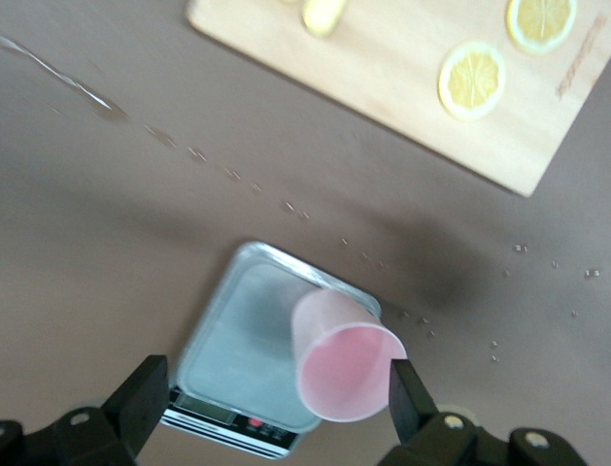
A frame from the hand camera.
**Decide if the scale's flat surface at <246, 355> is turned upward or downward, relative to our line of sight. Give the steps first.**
Normal (right, down, forward): [0.11, 0.25, -0.96]
Result: down

